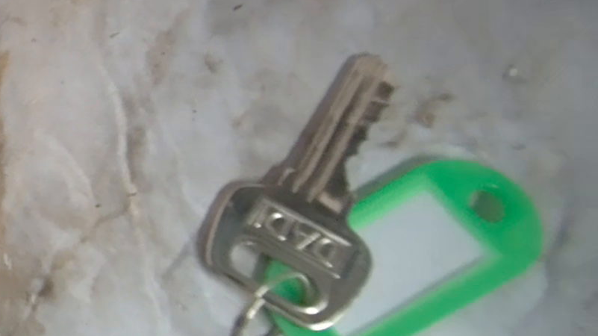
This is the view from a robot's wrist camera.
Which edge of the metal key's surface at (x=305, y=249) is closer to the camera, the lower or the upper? Lower.
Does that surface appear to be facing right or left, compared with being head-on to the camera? Right.
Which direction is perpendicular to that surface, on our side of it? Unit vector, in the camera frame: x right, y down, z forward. x=0.40, y=-0.26, z=-0.88
